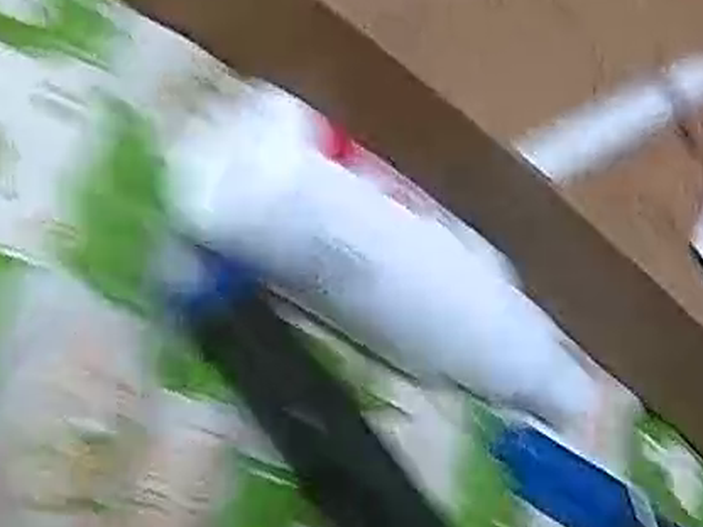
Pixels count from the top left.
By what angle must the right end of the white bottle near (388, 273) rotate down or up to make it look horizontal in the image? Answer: turn it up by 33°
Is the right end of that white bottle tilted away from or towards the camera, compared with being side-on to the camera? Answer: away
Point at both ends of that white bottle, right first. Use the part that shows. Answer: (589, 410) and (181, 145)
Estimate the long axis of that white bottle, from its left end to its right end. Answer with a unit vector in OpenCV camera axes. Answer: x=0.71, y=0.44, z=0.54
